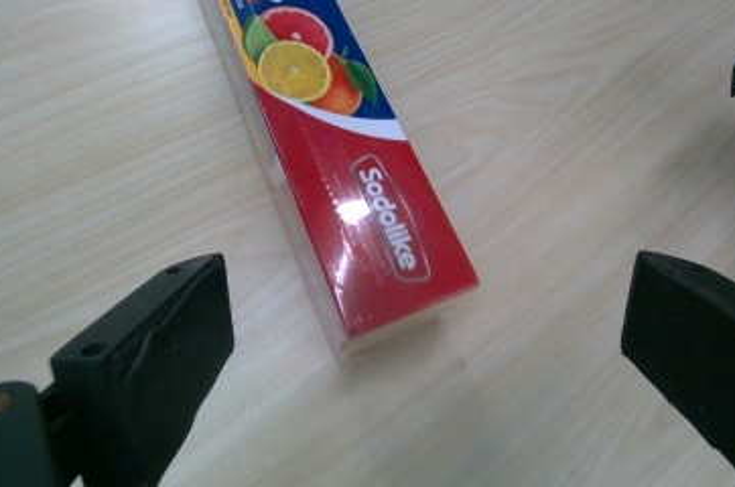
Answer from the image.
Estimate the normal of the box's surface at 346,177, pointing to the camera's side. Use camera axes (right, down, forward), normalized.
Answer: [0.15, -0.35, -0.93]
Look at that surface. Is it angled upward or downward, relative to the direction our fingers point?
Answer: Up.
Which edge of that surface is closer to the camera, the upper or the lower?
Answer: Lower.
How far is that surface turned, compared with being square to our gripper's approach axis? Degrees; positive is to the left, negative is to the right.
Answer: -13
